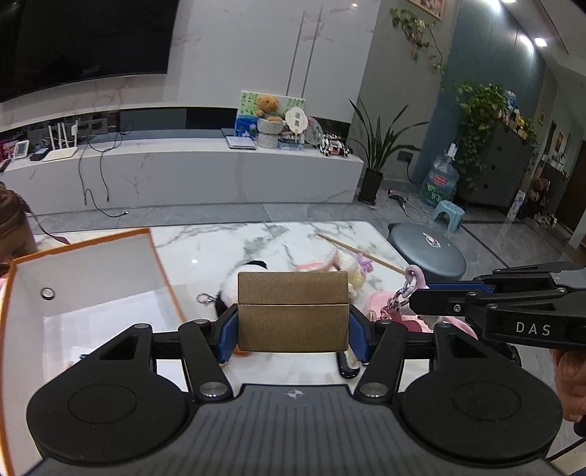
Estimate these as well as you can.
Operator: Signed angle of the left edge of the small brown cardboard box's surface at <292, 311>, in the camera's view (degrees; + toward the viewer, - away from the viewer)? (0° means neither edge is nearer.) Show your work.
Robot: Normal (right, down, forward): [-0.03, -0.21, -0.98]
Result: -2
